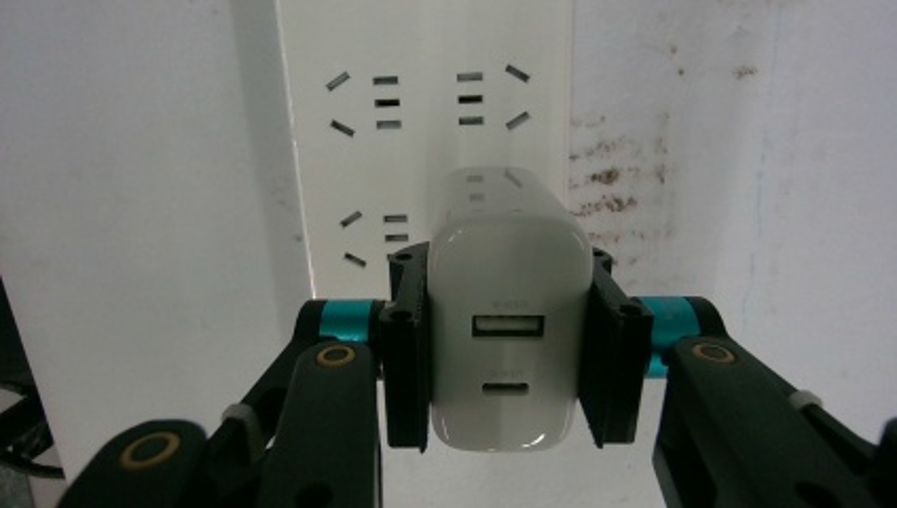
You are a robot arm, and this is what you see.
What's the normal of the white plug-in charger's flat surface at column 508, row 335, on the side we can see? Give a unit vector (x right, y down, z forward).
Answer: x=0.02, y=0.29, z=-0.96
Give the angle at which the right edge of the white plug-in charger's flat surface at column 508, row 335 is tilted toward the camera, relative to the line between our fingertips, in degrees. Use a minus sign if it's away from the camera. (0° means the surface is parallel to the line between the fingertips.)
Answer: -1
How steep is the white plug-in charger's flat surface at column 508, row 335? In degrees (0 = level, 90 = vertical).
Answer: 1°
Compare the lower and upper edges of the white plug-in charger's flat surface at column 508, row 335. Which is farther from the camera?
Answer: lower
